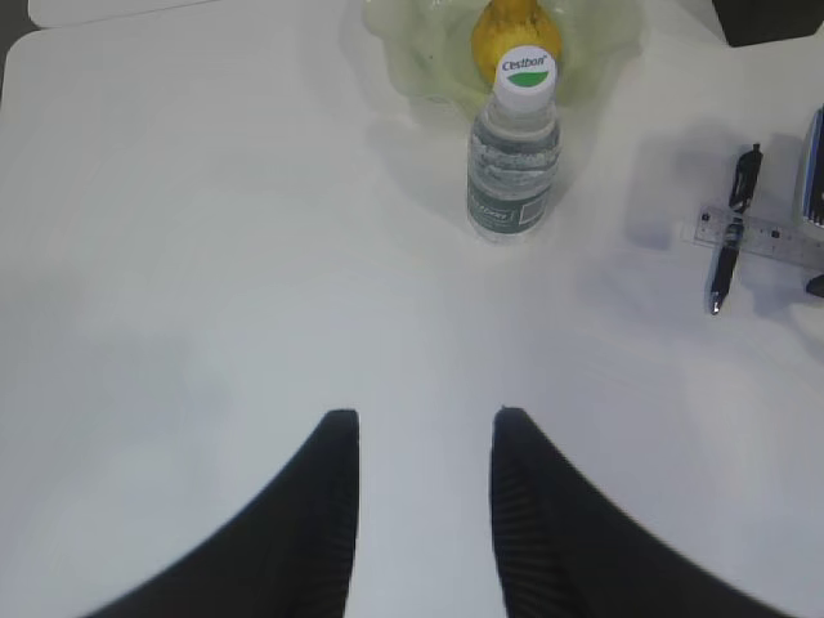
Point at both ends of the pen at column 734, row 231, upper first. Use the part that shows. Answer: column 755, row 144 and column 714, row 315
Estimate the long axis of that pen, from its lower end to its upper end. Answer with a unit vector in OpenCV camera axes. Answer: [0.35, -0.90, 0.26]
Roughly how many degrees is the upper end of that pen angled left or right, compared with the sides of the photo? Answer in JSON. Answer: {"direction": "right", "degrees": 14}
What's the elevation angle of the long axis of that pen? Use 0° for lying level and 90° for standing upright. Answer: 0 degrees
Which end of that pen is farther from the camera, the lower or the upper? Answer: the upper end
